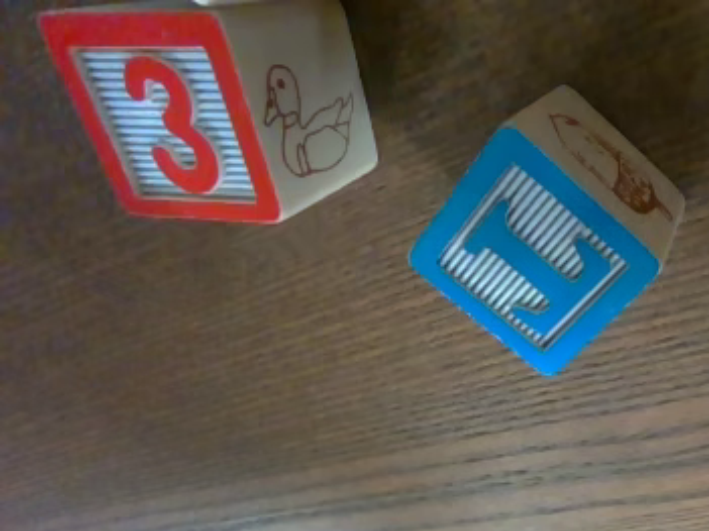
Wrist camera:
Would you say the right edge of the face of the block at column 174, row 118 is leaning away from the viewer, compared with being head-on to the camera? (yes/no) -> no
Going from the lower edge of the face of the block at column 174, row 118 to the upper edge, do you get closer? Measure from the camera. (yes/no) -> yes
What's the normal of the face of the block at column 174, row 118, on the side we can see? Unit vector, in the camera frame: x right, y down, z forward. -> x=-0.50, y=0.43, z=-0.75
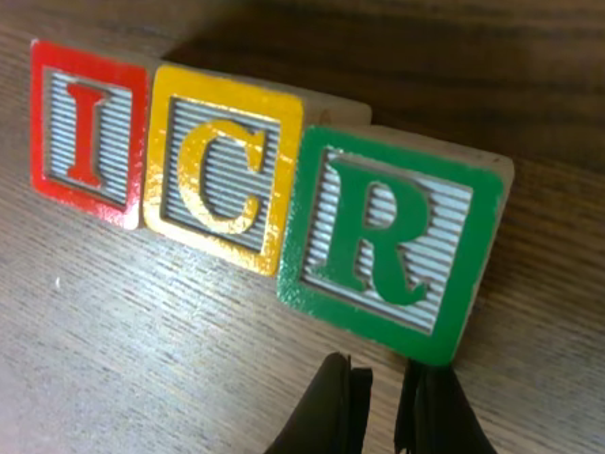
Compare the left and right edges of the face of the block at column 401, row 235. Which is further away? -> left
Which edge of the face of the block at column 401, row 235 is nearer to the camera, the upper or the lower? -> upper
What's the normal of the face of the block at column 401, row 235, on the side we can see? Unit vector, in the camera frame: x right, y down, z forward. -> x=-0.47, y=0.21, z=-0.86
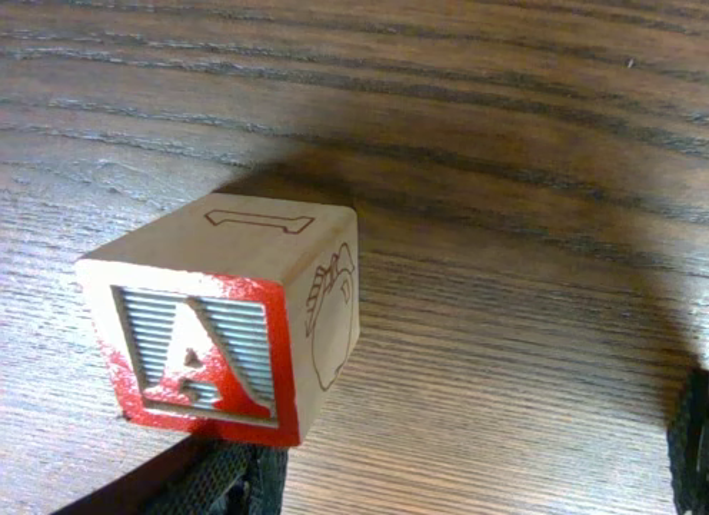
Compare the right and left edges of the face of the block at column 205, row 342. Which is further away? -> left
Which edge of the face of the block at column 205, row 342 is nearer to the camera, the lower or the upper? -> upper
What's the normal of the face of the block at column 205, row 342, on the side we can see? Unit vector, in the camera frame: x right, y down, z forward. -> x=-0.27, y=0.32, z=-0.91
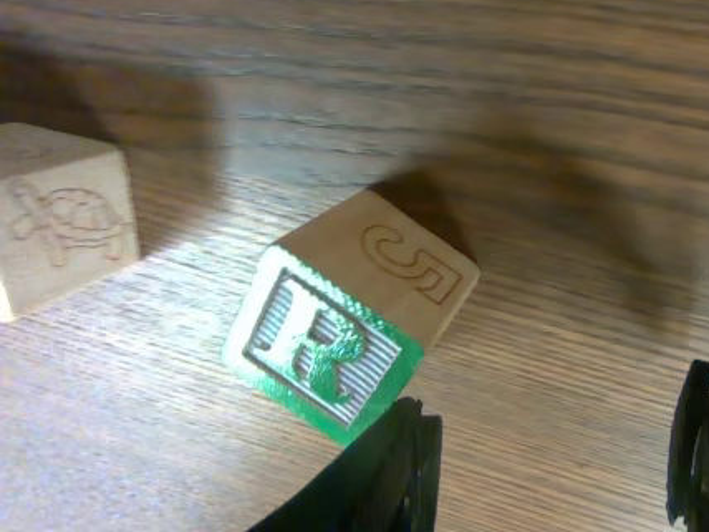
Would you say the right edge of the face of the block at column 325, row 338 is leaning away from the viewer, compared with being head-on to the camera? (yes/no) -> no
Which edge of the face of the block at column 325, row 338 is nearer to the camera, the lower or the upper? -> upper
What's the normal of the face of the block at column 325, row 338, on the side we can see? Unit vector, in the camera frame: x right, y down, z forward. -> x=-0.49, y=0.32, z=-0.81
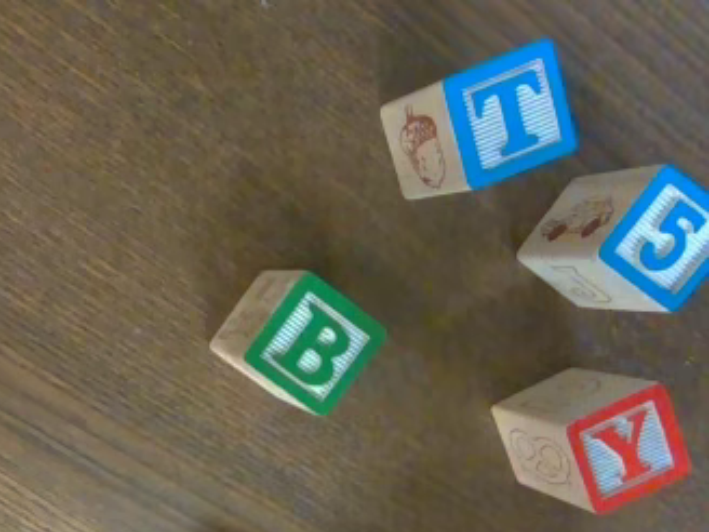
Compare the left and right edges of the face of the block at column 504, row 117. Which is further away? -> right
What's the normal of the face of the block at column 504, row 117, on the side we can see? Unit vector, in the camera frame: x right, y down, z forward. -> x=0.42, y=0.01, z=-0.91
